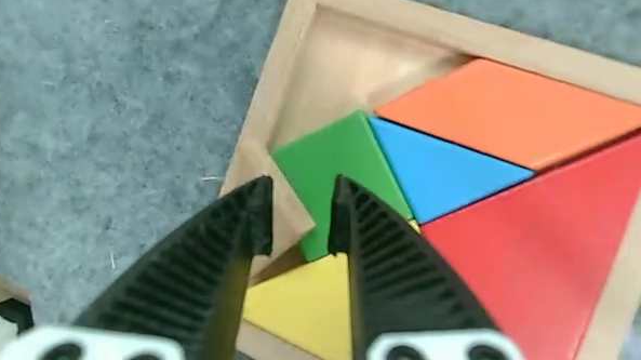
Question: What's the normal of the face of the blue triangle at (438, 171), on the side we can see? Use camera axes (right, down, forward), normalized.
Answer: x=-0.23, y=0.10, z=-0.97

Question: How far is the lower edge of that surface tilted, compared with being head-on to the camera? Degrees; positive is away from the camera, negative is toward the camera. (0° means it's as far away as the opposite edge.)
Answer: 5

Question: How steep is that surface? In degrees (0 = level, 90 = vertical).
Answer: 0 degrees

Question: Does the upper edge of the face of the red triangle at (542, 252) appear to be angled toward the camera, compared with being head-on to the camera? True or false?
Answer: true

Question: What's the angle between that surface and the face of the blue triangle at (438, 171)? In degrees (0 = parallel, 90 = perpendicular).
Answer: 1 degree

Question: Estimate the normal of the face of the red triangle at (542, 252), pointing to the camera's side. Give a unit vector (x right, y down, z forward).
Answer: x=-0.23, y=0.11, z=-0.97

